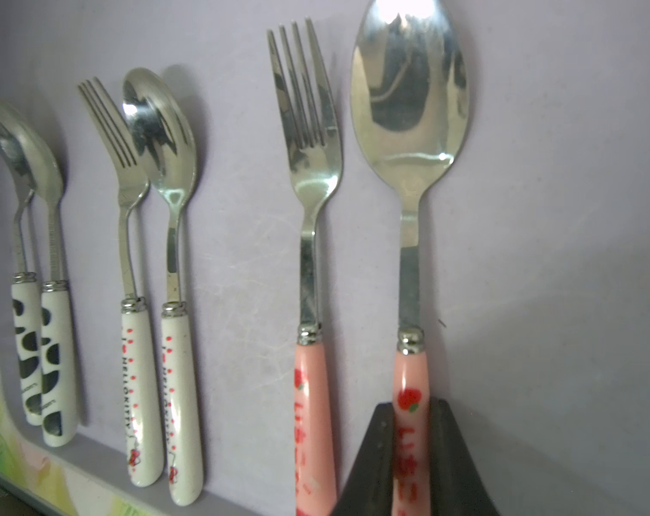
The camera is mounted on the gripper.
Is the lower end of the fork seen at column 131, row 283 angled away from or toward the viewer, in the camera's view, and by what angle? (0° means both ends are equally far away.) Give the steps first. Ends: lower column 146, row 486; upper column 116, row 82
Axis, upper to lower (right, down, forward): [0.08, 1.00, -0.01]
Result: 1 degree away.
